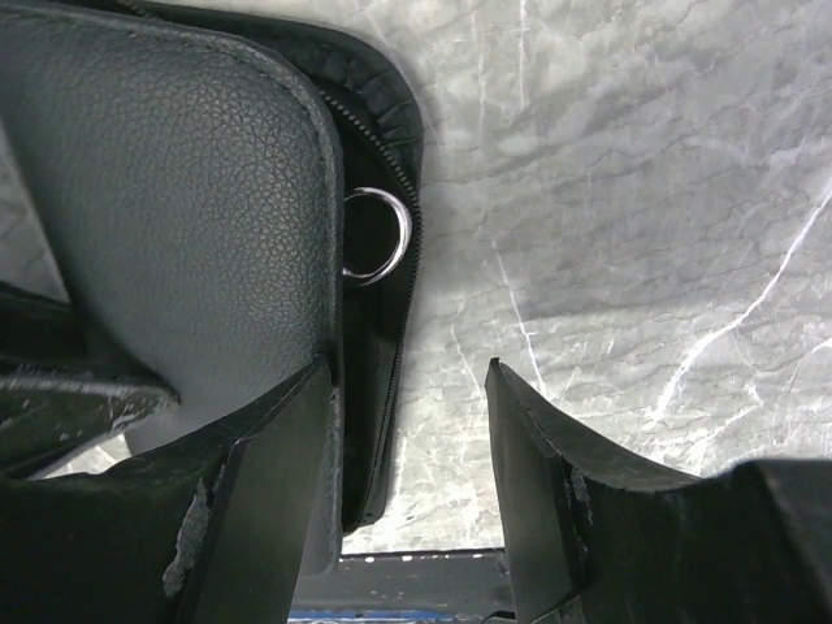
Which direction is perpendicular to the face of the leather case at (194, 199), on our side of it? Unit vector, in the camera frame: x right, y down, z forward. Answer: (-0.17, 0.52, -0.84)
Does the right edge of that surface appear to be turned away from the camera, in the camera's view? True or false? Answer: False.
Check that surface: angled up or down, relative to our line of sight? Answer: Down.
